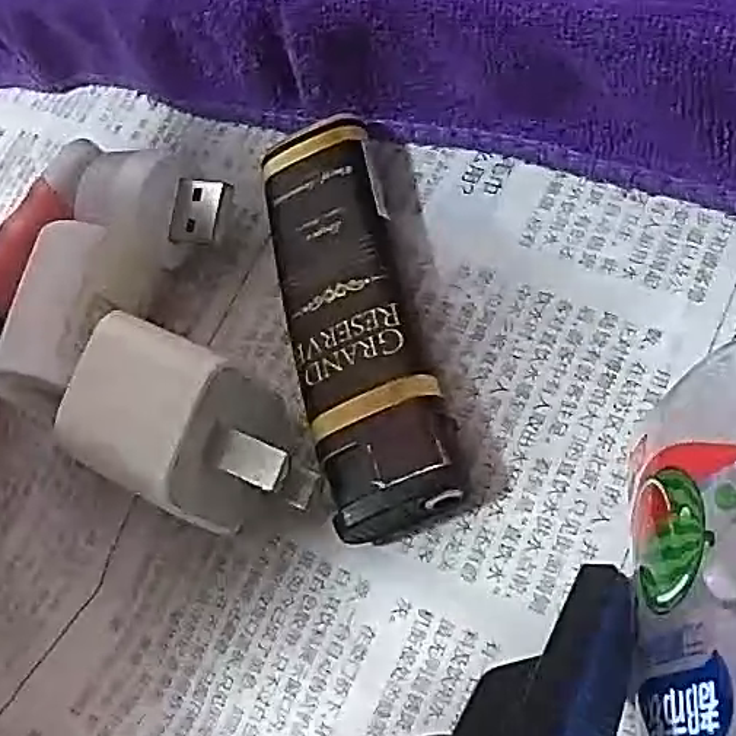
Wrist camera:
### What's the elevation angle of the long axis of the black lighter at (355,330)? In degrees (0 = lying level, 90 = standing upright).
0°

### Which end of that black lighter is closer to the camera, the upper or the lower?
The lower end

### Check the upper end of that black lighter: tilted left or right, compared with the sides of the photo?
Left

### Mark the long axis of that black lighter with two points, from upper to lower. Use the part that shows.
(311,126) and (414,532)

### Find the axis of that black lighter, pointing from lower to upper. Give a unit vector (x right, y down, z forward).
(-0.24, -0.84, 0.49)

